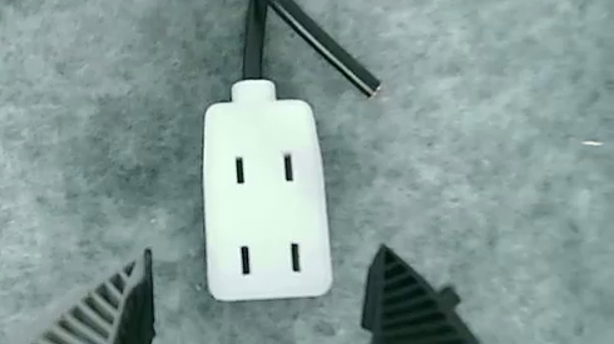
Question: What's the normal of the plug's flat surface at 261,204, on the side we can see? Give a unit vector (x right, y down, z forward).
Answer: x=0.18, y=-0.16, z=-0.97

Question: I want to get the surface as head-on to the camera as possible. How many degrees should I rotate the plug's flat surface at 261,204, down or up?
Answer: Turn it down by 6 deg.

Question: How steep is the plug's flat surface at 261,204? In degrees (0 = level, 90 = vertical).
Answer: 8 deg.

